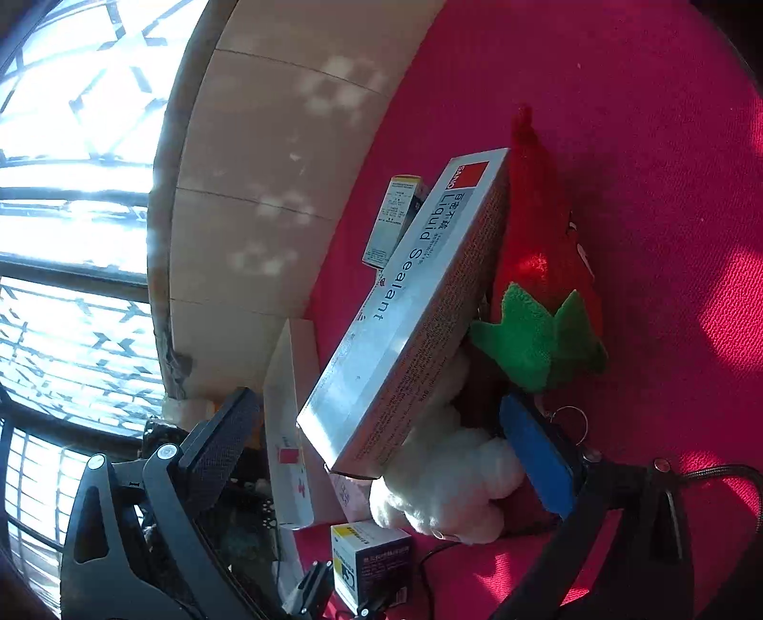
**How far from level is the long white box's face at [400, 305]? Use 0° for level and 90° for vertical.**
22 deg

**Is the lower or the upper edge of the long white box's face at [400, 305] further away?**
Upper

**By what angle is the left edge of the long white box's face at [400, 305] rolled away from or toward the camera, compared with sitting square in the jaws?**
45 deg away

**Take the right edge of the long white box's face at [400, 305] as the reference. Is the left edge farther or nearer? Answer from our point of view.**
Farther

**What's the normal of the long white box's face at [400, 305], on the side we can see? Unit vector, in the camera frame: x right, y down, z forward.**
(-0.69, -0.47, -0.54)

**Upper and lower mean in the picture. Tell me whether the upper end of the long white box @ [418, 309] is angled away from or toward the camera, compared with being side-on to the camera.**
Away

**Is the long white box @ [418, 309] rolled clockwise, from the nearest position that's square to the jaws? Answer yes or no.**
Yes

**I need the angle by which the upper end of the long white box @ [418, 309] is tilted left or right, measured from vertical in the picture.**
27 deg right

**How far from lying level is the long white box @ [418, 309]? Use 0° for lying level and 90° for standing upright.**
20 deg

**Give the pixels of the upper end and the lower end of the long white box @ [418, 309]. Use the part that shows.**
[497, 144] and [331, 469]

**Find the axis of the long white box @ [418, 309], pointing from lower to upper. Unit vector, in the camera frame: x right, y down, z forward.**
(0.47, -0.88, 0.12)

